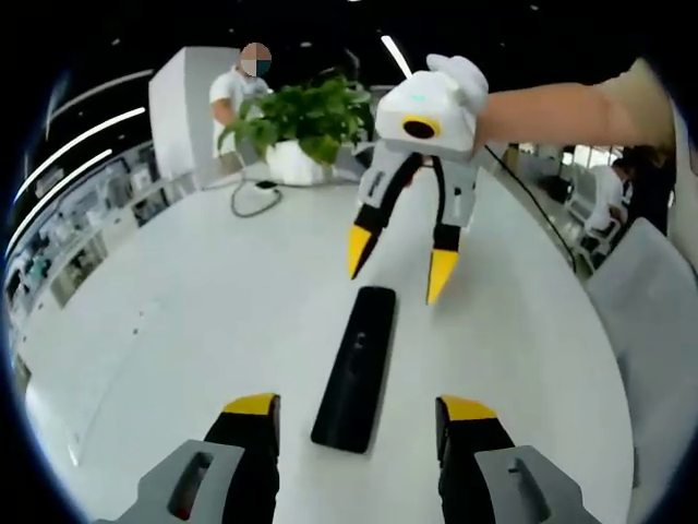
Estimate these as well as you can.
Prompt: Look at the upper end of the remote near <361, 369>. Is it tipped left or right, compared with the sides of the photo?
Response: right

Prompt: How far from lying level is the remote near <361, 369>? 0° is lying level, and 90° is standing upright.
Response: 0 deg

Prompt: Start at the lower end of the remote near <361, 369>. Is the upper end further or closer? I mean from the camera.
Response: further

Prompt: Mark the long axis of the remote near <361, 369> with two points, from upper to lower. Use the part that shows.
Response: <380, 286> and <340, 450>

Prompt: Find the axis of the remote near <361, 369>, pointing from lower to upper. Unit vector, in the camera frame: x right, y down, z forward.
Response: [0.25, -0.58, 0.77]

